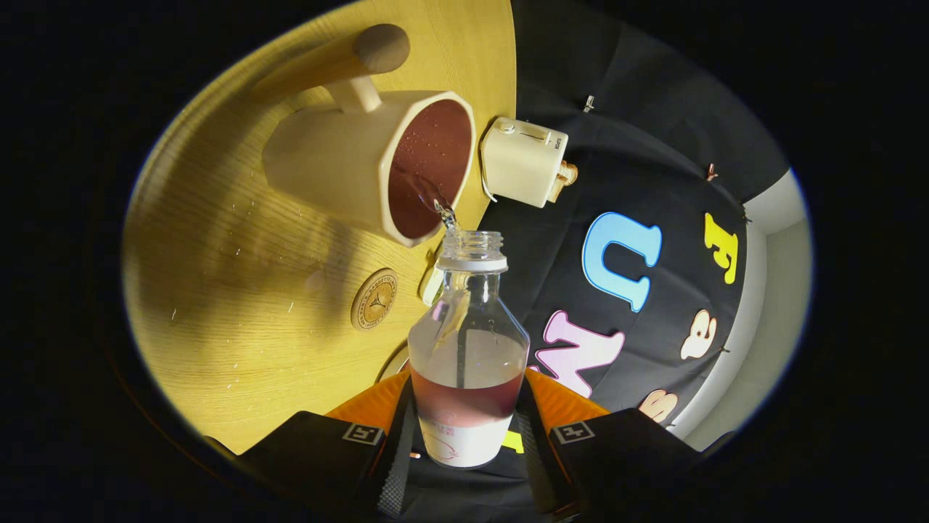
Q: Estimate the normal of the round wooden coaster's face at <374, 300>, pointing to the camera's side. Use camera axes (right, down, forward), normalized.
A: [0.93, 0.24, -0.27]
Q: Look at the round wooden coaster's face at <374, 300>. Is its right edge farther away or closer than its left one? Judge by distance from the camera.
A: Farther away
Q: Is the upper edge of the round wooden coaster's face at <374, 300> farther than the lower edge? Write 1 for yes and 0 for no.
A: 0
